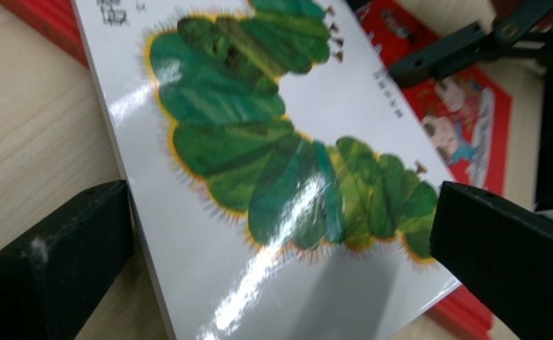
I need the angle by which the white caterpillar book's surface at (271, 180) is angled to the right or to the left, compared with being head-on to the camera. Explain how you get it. Normal (right, down, forward): x=0.40, y=-0.38, z=-0.83
Result: right by 24°
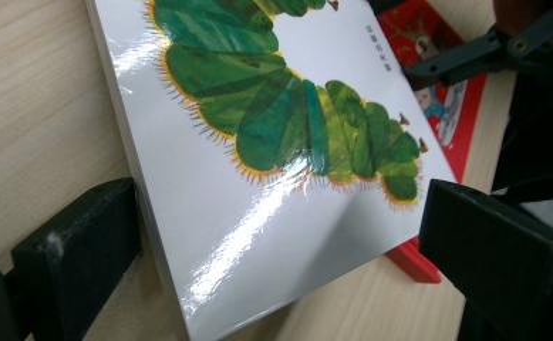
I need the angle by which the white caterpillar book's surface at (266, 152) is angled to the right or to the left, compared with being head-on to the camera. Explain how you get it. Normal (right, down, forward): x=0.46, y=-0.29, z=-0.84
Result: right by 28°
